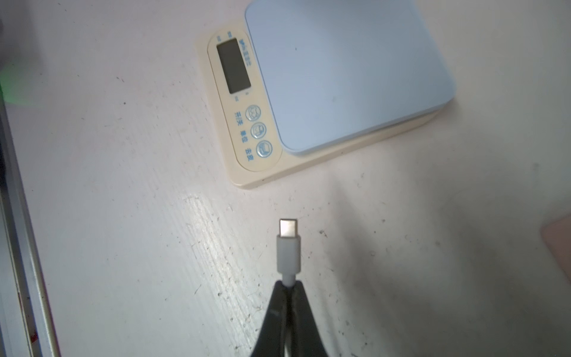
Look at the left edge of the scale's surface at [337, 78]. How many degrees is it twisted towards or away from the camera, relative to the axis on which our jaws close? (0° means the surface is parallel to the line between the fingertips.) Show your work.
Normal (right, down, forward): [-0.10, -0.16, -0.98]
Line between the fingertips: [1.00, 0.01, -0.01]
Result: 5° away.
